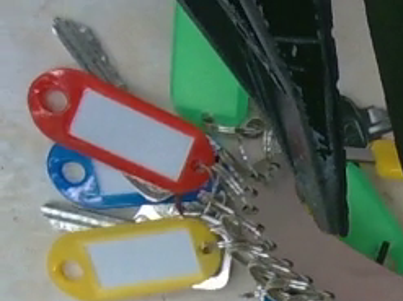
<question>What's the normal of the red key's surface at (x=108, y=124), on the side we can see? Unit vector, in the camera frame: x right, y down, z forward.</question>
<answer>(-0.01, -0.07, -1.00)</answer>
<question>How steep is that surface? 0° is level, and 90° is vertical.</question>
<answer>3 degrees</answer>
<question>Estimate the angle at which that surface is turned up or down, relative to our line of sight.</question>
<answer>up by 5 degrees</answer>
